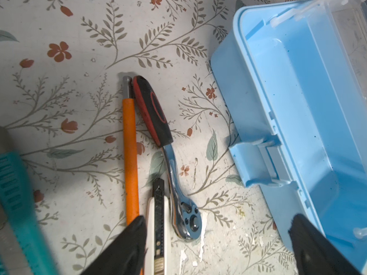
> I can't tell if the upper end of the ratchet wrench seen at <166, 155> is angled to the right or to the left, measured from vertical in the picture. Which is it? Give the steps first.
Ends: upper <142, 74>; lower <193, 240>
Result: To the left.
